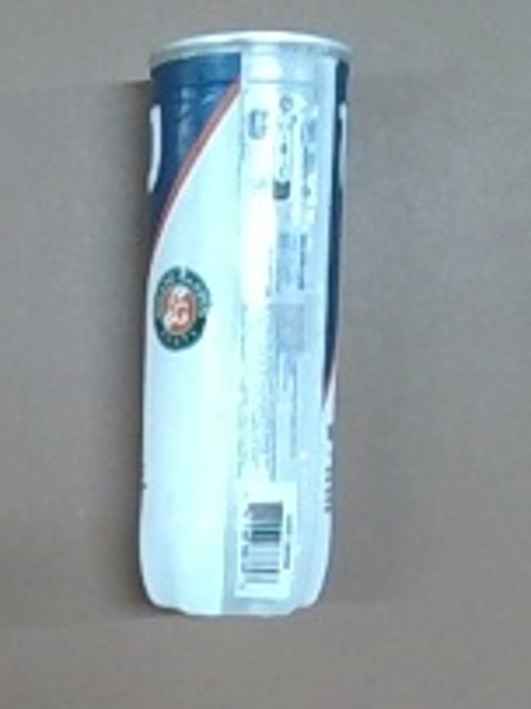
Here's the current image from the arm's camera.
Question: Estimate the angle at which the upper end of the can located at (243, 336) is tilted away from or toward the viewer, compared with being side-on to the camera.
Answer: away by 1 degree

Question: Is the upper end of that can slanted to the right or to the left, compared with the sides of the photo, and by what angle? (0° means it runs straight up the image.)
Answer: right by 2 degrees

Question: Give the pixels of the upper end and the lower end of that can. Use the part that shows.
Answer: (256, 34) and (232, 614)

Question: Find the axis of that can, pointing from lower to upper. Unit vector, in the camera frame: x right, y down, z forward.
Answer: x=0.03, y=-1.00, z=0.00

